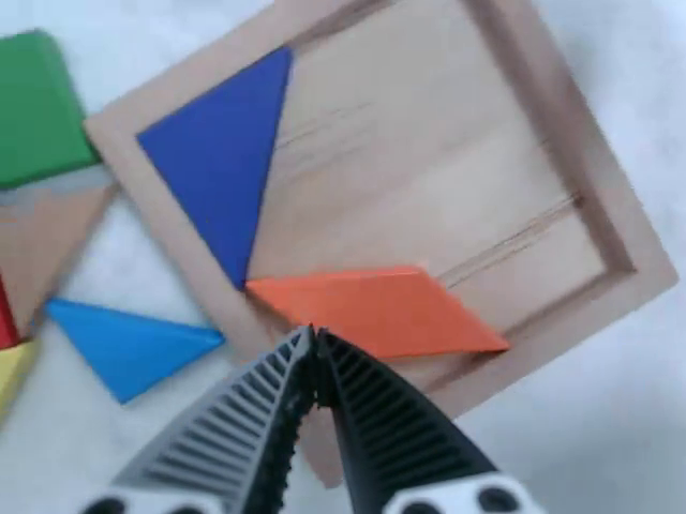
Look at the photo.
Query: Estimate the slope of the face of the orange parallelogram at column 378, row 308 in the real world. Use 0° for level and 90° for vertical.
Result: 4 deg.
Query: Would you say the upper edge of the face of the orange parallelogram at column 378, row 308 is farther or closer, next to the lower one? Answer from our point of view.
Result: Closer.
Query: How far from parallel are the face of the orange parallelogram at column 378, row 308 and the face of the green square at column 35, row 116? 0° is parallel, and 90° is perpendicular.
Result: 3 deg.
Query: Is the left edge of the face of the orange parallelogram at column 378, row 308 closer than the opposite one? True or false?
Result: True.
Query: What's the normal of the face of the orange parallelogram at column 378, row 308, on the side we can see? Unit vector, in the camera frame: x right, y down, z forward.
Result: (0.09, 0.09, -0.99)
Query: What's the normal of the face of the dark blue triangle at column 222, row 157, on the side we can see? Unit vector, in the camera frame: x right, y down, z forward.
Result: (0.04, 0.10, -0.99)
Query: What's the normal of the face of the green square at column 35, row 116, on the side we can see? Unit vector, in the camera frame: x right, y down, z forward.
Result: (0.04, 0.10, -0.99)
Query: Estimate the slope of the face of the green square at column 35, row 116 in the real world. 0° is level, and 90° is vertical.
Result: 2 deg.
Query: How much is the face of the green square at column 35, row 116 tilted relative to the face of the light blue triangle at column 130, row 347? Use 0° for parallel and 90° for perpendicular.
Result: 1 deg.
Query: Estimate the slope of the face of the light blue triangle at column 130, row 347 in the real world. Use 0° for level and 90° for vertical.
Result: 1 deg.
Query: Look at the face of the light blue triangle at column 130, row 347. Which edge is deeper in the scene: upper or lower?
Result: The lower edge.
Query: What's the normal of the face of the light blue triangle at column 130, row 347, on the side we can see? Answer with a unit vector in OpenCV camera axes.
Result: (0.02, 0.11, -0.99)
